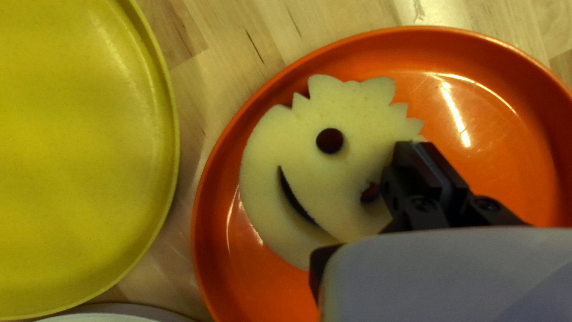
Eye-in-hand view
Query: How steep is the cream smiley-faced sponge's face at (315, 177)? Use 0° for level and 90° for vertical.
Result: 11 deg.
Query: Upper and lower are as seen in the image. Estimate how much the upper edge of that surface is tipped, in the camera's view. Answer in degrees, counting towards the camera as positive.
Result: 8
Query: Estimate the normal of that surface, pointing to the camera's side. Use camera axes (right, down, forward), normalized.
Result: x=-0.11, y=0.08, z=-0.99
